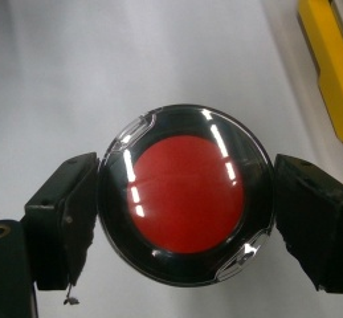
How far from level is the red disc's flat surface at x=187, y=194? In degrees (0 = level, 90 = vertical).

5°

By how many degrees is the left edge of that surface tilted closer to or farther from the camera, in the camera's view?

closer to the camera by 4°

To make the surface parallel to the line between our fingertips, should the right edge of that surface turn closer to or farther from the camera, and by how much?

turn it farther from the camera by 2°

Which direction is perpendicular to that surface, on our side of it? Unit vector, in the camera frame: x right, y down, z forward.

x=0.02, y=-0.13, z=-0.99

